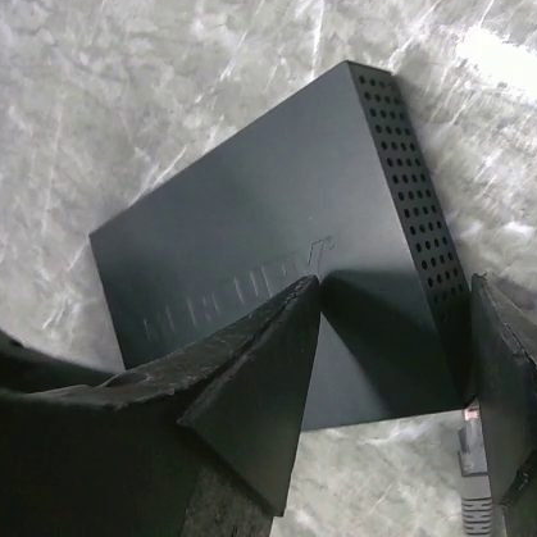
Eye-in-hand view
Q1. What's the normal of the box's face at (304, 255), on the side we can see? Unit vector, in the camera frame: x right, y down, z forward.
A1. (-0.73, 0.15, -0.67)

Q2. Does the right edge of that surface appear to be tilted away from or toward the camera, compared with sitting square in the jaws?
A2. toward

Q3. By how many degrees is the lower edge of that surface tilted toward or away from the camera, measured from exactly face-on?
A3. 10° away

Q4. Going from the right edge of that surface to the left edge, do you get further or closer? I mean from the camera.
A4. further

